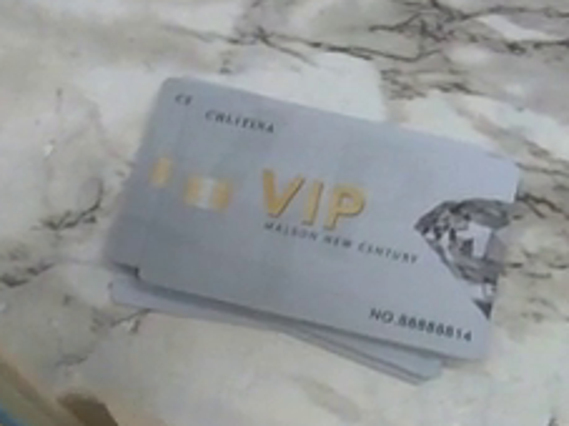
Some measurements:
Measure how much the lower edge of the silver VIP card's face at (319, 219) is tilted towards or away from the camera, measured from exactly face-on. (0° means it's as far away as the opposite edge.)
25 deg towards the camera

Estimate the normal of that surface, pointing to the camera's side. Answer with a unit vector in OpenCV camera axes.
[0.03, -0.43, -0.90]

